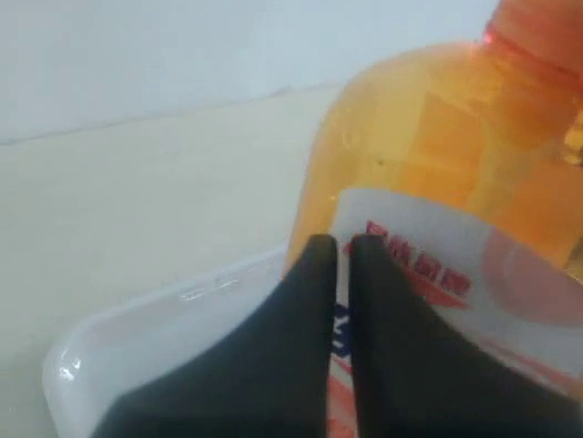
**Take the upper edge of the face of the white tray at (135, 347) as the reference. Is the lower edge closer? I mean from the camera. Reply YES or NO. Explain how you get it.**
Normal (right, down, forward): (0.17, -0.74, -0.65)
Result: YES

